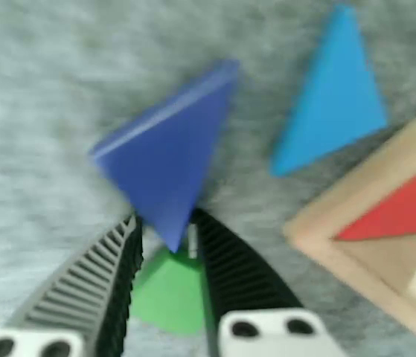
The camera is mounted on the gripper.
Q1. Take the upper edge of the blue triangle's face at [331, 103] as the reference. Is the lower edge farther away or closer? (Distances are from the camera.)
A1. Farther away

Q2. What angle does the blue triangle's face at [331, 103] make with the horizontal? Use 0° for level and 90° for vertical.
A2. 5 degrees

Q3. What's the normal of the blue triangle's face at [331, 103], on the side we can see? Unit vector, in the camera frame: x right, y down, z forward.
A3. [0.05, 0.48, -0.88]

